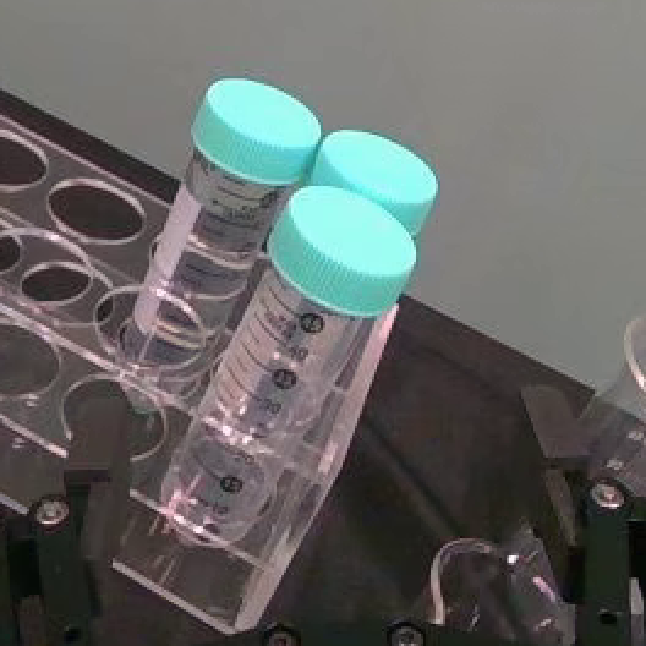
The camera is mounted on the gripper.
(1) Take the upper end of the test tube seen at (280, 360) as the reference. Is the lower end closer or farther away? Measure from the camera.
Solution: Farther away.
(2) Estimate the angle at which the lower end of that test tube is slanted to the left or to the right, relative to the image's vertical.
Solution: 26 deg to the left.
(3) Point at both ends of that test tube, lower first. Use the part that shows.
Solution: (192, 538) and (361, 197)
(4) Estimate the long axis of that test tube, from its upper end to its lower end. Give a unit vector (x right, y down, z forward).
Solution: [-0.39, 0.74, 0.54]
